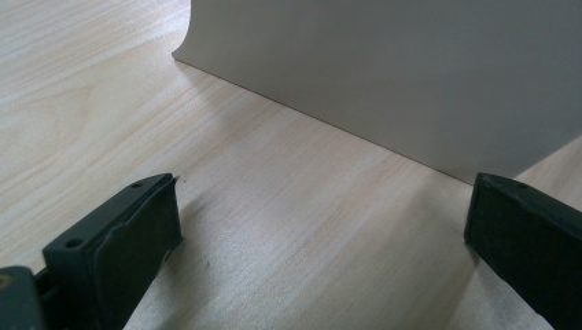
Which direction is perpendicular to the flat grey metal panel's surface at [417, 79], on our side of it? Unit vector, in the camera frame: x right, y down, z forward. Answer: x=-0.47, y=0.75, z=-0.45
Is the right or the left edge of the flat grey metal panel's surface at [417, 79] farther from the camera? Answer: left
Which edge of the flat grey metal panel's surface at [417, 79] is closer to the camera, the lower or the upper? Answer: upper
